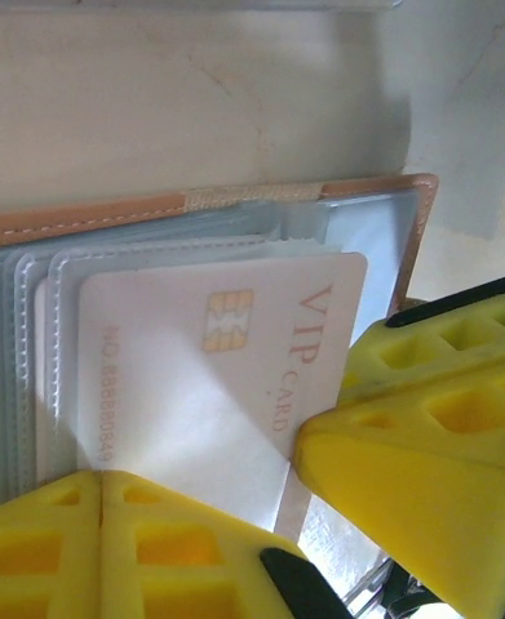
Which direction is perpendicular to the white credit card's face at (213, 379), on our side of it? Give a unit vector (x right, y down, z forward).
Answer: x=0.58, y=0.39, z=-0.72
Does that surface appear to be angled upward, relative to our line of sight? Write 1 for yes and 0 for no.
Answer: 0
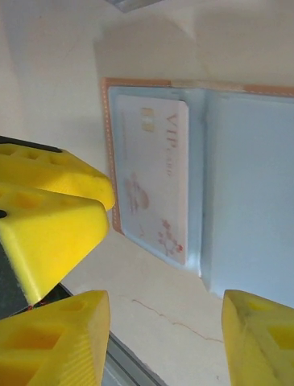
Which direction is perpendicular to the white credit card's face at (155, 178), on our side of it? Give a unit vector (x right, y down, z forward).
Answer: x=-0.79, y=0.25, z=-0.55
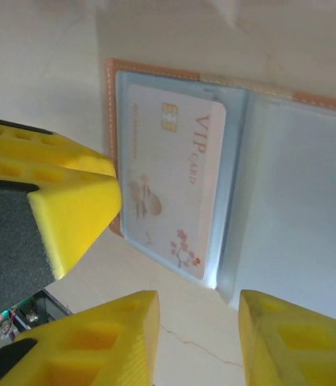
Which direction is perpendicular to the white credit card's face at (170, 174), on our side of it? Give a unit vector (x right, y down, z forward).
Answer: x=-0.70, y=0.29, z=-0.66
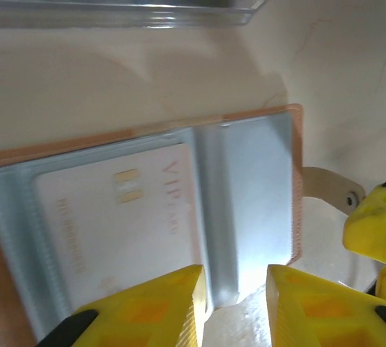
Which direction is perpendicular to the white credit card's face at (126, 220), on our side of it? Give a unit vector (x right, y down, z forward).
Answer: x=0.51, y=0.18, z=-0.84
